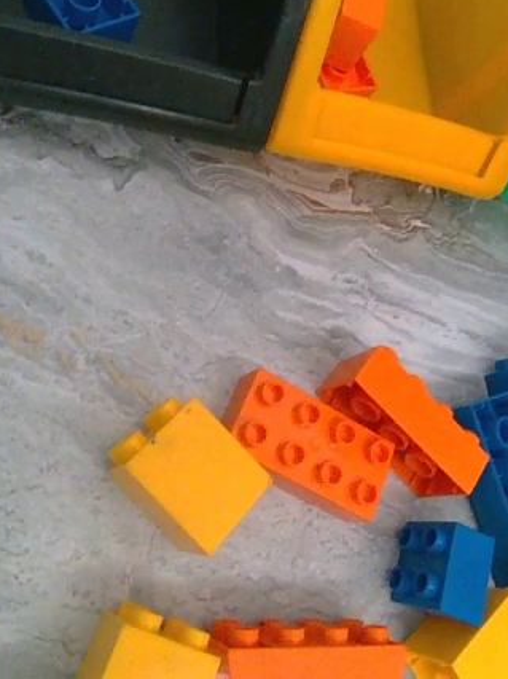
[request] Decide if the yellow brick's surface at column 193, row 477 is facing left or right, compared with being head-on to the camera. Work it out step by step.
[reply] Normal (right, down, forward): [0.39, -0.24, -0.89]
Result: Right.
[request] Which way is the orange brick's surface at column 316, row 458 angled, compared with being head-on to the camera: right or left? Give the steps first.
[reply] Normal (right, down, forward): [0.36, -0.21, -0.91]
Result: Right.
